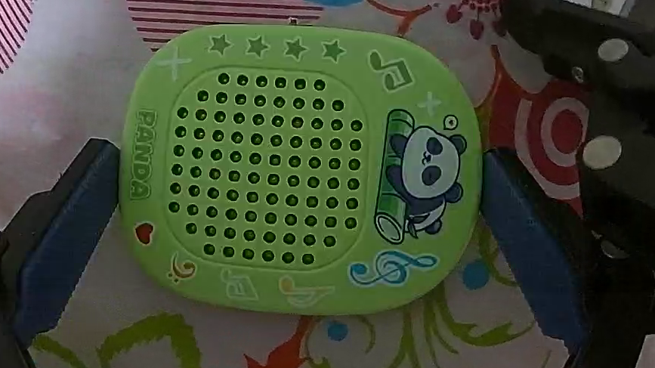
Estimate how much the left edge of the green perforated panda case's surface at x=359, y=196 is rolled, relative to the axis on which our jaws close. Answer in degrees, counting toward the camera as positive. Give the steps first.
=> Normal (right, down, forward): (0.05, 0.04, -1.00)
Line between the fingertips: (1.00, -0.01, 0.08)
Result: -2
